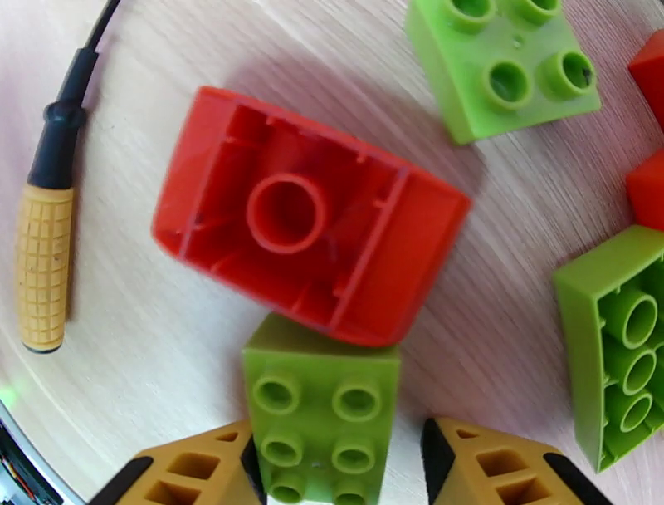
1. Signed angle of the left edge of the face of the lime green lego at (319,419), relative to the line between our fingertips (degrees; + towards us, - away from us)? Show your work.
Normal (right, down, forward): [-0.11, 0.15, -0.98]
Line between the fingertips: [1.00, -0.01, -0.03]
Result: -5
